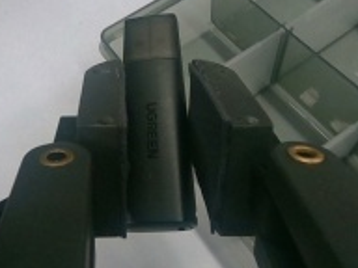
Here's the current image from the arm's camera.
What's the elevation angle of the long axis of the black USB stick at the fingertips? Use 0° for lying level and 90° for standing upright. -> 4 degrees
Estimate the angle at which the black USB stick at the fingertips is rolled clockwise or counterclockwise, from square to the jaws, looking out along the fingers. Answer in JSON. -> {"direction": "counterclockwise", "degrees": 2}
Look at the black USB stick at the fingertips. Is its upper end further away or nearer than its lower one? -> further away
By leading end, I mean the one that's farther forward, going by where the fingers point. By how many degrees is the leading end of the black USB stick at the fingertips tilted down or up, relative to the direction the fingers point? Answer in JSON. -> {"direction": "up", "degrees": 46}
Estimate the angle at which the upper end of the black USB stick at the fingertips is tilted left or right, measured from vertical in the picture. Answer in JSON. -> {"direction": "left", "degrees": 4}
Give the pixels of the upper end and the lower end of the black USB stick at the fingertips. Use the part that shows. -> [150, 16] and [164, 229]
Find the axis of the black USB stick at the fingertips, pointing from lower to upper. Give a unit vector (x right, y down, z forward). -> x=-0.08, y=-0.93, z=0.37
